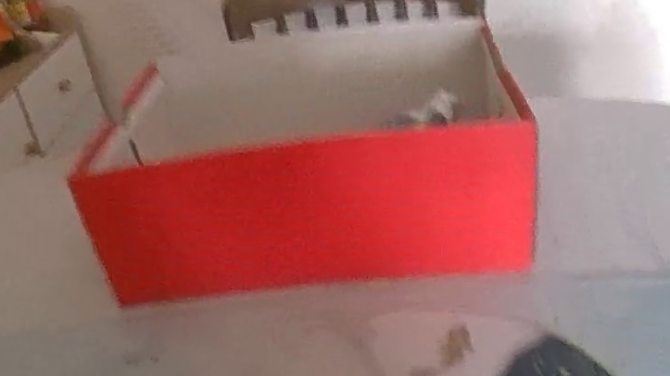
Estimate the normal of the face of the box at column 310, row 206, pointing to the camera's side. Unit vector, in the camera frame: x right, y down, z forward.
[-0.04, 0.55, -0.84]
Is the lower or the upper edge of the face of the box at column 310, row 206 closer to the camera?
The upper edge
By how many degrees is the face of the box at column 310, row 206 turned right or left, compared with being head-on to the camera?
4° left
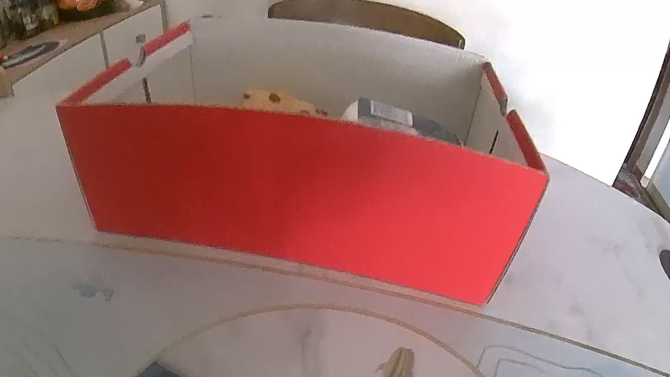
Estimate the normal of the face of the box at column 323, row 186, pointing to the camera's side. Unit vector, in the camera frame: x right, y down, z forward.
[-0.16, 0.59, -0.79]
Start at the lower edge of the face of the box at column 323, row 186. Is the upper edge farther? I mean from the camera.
No
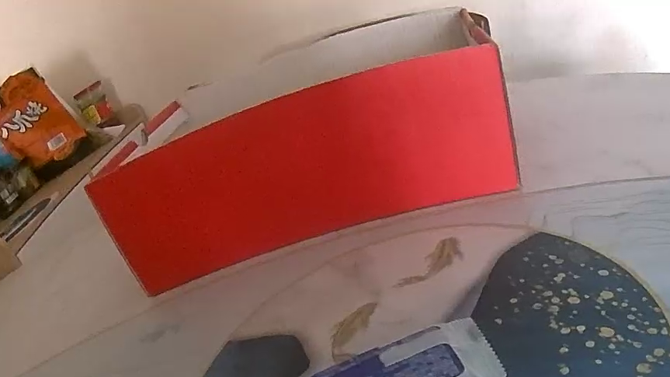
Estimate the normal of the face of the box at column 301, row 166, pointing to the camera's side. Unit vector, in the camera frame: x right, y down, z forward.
[-0.05, 0.46, -0.89]
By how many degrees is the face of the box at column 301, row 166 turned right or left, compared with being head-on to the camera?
6° left
